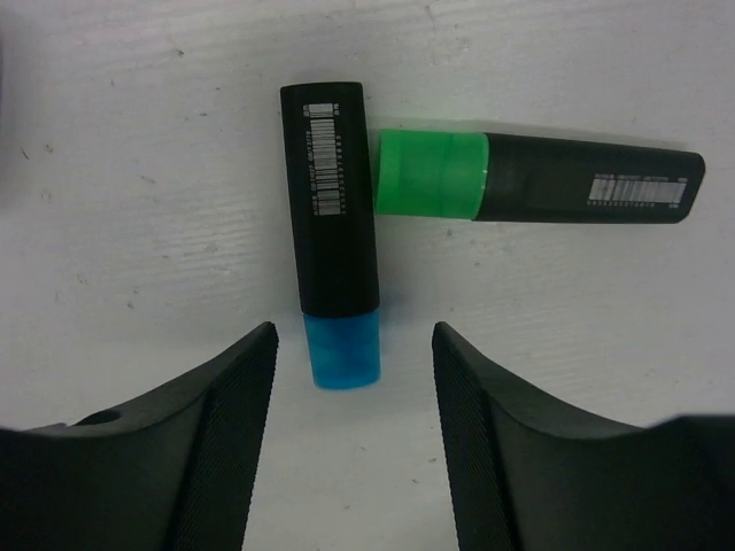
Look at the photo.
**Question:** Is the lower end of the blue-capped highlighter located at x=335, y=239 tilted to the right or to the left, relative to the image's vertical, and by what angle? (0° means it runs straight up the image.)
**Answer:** Right by 6°.

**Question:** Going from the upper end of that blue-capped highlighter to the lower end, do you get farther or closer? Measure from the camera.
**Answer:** Farther.

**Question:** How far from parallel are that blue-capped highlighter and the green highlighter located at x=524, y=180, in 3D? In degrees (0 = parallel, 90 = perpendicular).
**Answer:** 82°.

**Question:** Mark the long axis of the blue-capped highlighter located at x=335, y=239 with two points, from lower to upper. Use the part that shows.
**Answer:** x=351, y=388 and x=318, y=83

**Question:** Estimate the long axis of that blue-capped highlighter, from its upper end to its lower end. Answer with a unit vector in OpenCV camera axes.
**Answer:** [0.08, 0.92, 0.39]

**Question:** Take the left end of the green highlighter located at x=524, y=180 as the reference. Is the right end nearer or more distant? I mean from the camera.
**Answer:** More distant.

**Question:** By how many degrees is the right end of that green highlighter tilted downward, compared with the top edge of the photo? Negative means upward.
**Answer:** 3

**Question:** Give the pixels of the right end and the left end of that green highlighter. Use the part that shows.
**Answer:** x=700, y=191 and x=377, y=172

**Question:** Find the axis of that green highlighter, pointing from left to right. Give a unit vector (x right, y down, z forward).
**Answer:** [1.00, 0.03, 0.08]

